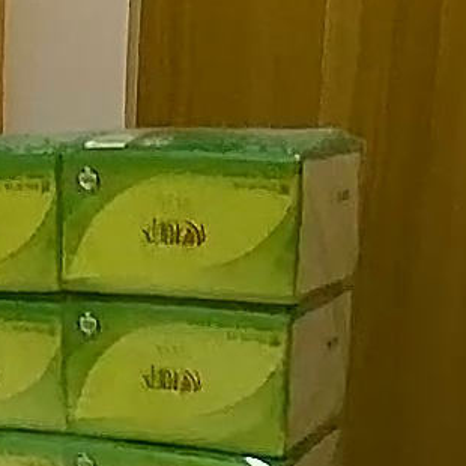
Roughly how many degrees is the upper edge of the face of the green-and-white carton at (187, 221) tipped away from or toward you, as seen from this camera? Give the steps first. Normal (right, down, forward): [-0.39, 0.10, -0.92]
Result: 6° toward
